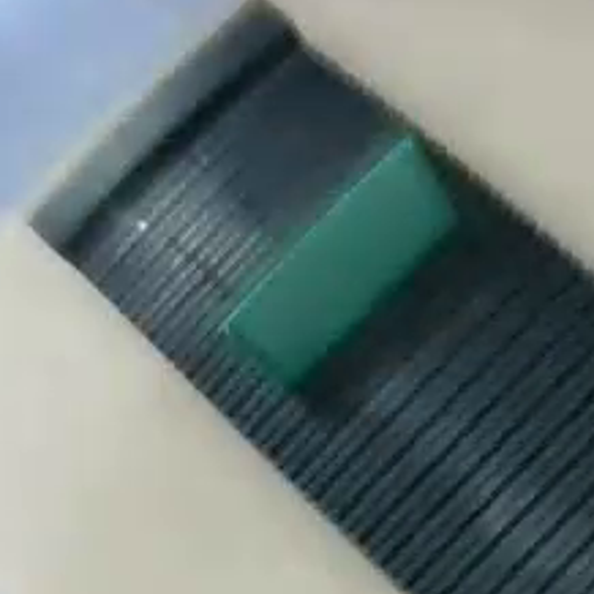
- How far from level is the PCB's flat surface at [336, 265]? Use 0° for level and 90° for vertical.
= 77 deg
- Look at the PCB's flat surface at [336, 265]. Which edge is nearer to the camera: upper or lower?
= the upper edge
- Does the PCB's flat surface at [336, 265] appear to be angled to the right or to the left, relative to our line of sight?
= to the right
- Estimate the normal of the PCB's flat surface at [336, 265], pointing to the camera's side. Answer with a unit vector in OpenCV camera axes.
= x=0.59, y=0.54, z=-0.60
